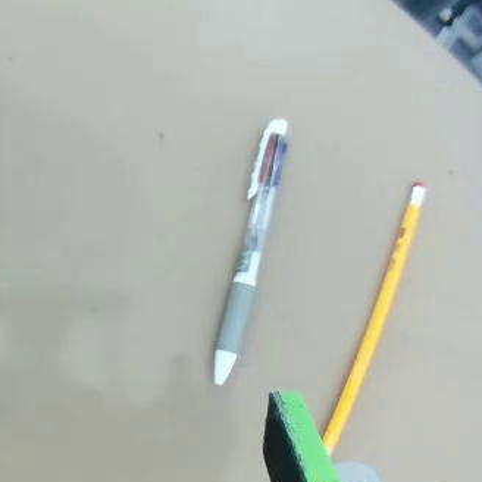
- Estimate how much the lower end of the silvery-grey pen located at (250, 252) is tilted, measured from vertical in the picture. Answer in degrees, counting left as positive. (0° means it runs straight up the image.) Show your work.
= Ends: lower (218, 385); upper (276, 118)
Result: 12
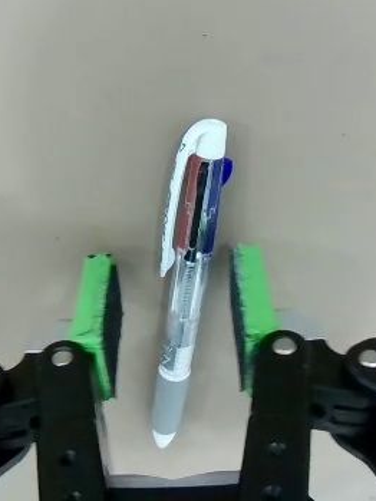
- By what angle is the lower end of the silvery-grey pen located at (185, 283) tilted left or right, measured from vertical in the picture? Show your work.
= Ends: lower (164, 447); upper (203, 118)
Result: 7 degrees left.
